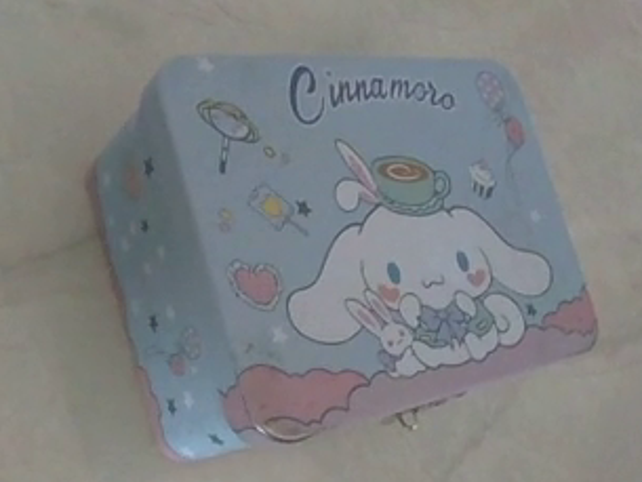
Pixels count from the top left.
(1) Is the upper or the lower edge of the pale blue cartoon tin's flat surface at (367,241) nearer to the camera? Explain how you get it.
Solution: Normal (right, down, forward): x=0.56, y=-0.33, z=-0.76
Result: The lower edge
